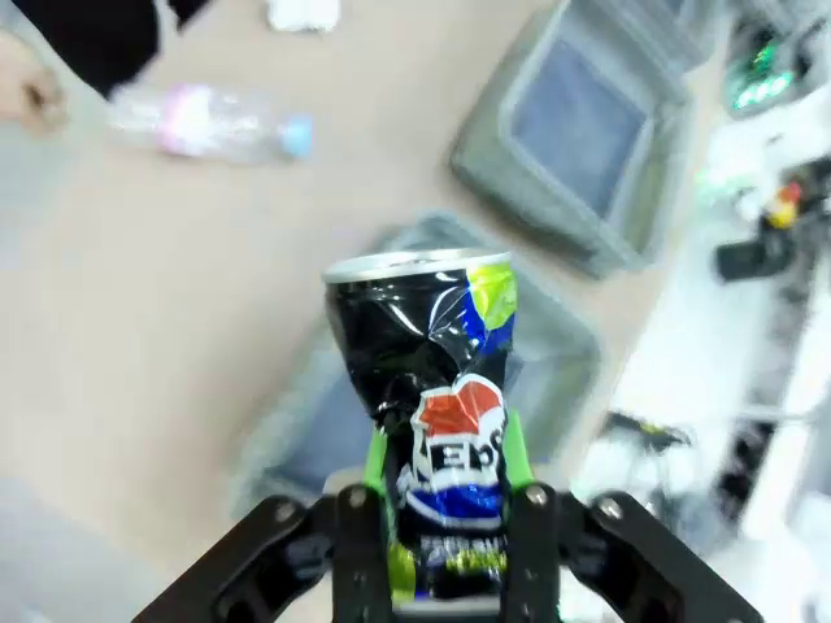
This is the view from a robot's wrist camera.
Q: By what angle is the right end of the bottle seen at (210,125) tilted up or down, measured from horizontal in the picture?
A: 7° down.
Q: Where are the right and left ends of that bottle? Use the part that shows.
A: (311,141) and (109,115)
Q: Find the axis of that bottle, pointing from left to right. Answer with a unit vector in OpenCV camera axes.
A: (0.86, 0.05, 0.50)
